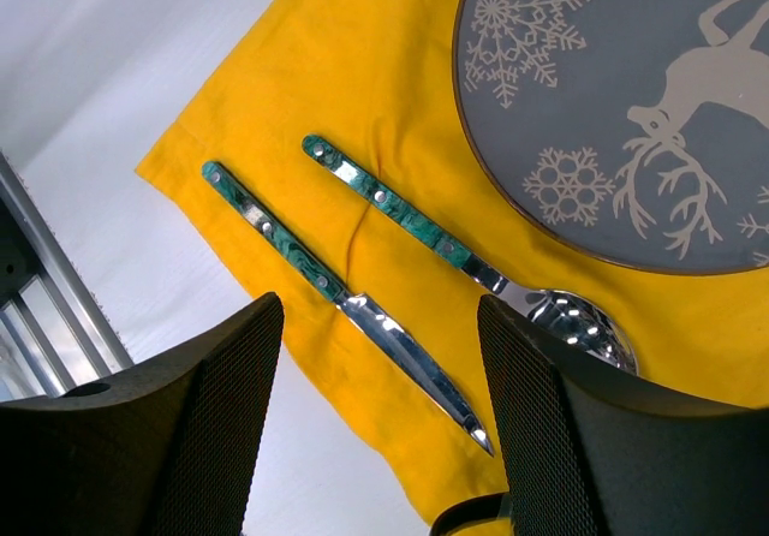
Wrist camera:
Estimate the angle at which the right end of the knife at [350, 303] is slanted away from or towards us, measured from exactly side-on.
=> Towards by 8°
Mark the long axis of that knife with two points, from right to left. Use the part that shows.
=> [501, 444] and [203, 164]
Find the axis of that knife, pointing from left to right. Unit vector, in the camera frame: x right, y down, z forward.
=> [0.73, 0.67, -0.11]
